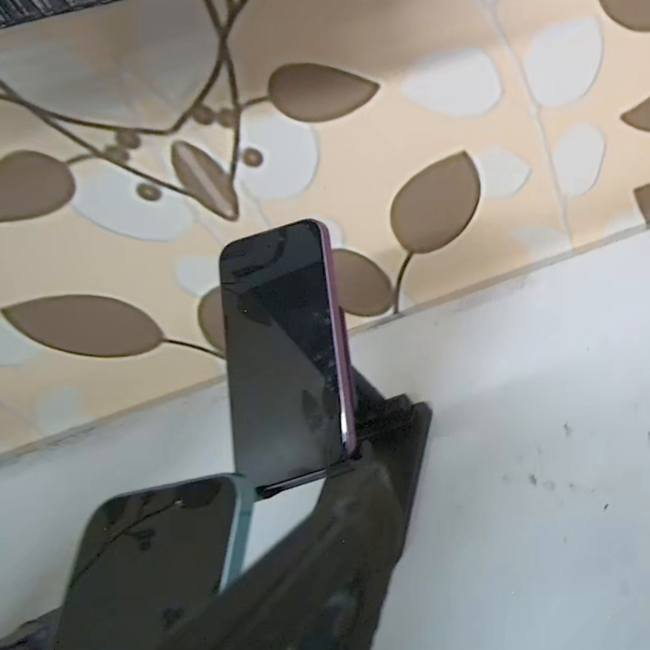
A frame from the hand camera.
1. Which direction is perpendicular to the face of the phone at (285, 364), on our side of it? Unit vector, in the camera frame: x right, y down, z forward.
(-0.55, -0.02, -0.83)
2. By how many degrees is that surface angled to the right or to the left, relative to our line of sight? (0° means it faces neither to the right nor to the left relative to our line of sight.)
to the left by 36°
